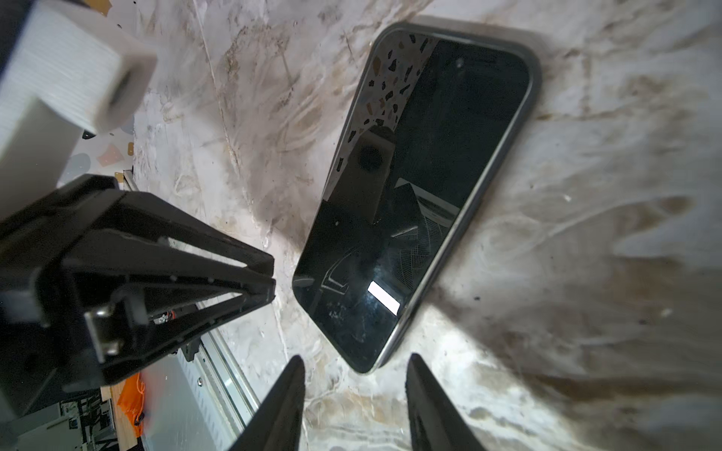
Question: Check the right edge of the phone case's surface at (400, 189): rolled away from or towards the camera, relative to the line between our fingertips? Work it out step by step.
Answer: Normal (right, down, forward): x=-0.59, y=0.01, z=-0.80
Line between the fingertips: x=1.00, y=0.00, z=0.03
Result: Towards.

